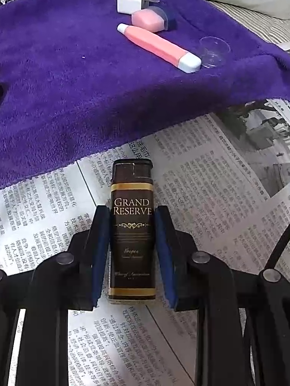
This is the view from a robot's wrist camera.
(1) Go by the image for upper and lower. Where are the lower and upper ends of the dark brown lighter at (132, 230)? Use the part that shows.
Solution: (132, 302) and (132, 158)
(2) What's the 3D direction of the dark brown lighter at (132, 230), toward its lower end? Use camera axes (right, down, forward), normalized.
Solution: [0.02, 0.96, -0.30]
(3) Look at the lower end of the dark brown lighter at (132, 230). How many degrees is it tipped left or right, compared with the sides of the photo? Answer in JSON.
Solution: {"direction": "none", "degrees": 0}
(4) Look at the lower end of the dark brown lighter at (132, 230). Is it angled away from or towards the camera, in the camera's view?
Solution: Towards.
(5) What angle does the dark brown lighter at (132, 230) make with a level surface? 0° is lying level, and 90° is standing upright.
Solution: 4 degrees.
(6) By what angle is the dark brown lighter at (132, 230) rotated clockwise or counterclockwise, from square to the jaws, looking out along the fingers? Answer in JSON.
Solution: {"direction": "none", "degrees": 0}
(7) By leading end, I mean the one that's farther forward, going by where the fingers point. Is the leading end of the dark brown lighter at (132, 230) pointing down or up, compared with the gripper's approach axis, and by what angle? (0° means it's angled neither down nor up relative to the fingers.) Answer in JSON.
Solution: {"direction": "up", "degrees": 48}
